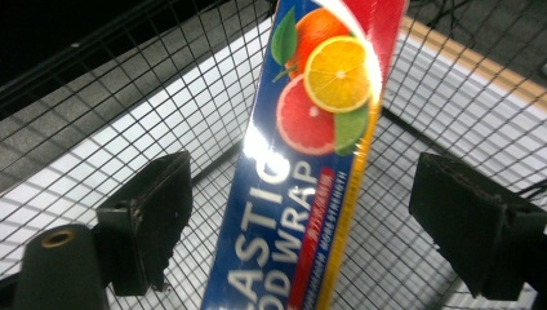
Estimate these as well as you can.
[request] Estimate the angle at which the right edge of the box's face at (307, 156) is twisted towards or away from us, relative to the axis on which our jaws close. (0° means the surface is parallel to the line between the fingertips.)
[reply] towards by 6 degrees
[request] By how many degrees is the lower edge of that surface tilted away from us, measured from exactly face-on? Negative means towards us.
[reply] -3
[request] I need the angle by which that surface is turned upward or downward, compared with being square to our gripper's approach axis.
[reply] up by 22 degrees
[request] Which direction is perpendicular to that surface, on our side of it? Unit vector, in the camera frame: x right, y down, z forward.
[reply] (-0.10, -0.06, -0.99)
